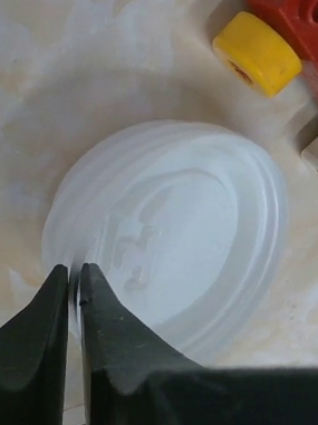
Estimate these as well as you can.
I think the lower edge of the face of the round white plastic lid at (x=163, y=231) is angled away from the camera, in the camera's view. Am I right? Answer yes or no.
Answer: yes
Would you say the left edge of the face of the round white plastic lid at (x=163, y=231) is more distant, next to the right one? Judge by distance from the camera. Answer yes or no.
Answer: no
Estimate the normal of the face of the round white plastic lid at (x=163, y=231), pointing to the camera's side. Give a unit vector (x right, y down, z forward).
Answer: (0.44, 0.44, -0.78)
